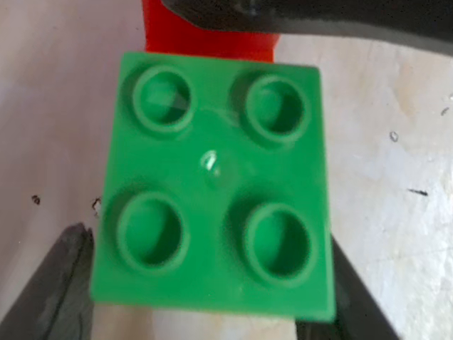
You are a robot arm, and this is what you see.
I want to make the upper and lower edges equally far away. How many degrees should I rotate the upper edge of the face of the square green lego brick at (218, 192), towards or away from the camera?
Turn it towards the camera by 3 deg.

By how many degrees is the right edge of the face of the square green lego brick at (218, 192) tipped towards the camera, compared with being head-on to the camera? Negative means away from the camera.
-5

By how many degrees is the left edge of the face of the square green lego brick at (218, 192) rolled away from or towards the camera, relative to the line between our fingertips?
Towards by 1 deg.

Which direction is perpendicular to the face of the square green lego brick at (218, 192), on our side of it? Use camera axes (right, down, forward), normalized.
x=0.10, y=-0.09, z=-0.99

